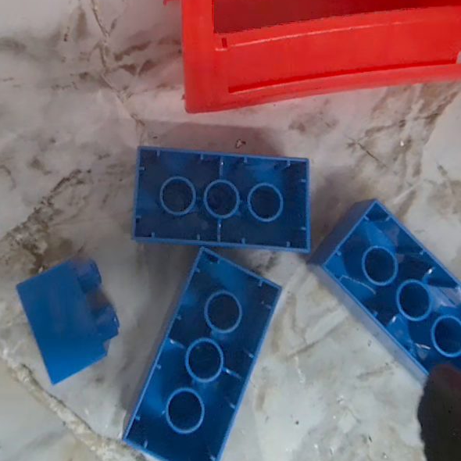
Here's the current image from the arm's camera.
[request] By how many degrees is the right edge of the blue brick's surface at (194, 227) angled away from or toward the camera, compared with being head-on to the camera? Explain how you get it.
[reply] Normal (right, down, forward): x=0.22, y=-0.02, z=-0.98
Result: 9 degrees away from the camera.
